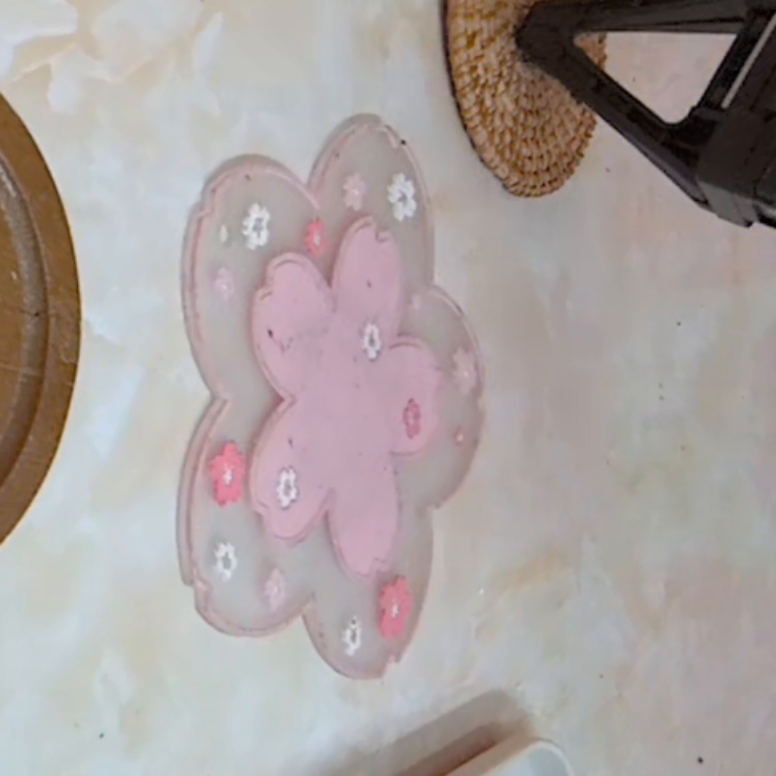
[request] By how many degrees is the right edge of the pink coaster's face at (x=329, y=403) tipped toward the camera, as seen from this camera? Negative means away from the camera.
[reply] -57
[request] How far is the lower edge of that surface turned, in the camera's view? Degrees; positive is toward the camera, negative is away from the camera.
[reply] -5
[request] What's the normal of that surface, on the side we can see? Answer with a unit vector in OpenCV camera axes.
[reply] (0.87, 0.04, -0.50)
